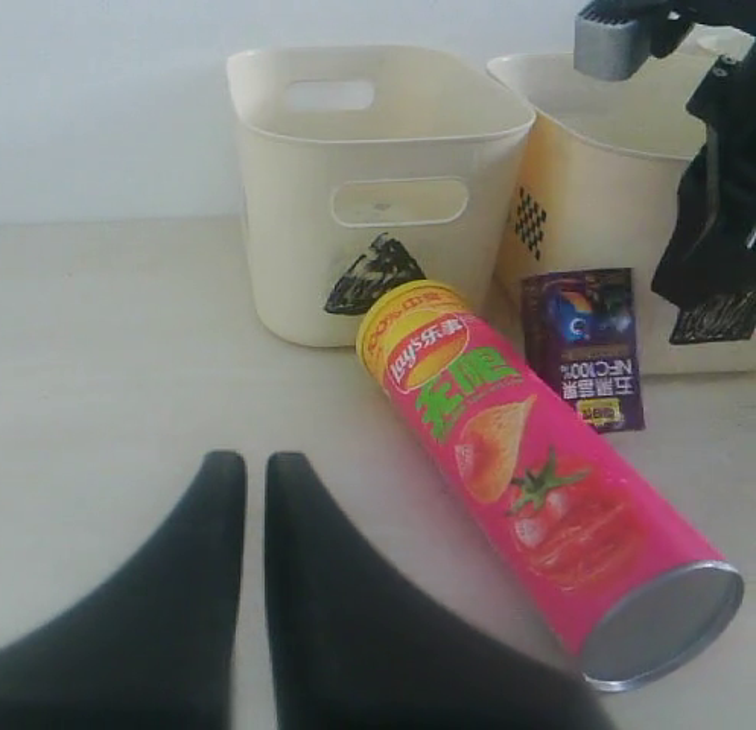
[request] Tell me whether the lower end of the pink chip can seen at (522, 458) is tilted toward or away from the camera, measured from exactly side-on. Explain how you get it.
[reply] Ends: lower (691, 657); upper (383, 295)
Axis, upper to lower (right, down, forward): x=0.41, y=0.57, z=-0.72
Result: toward the camera
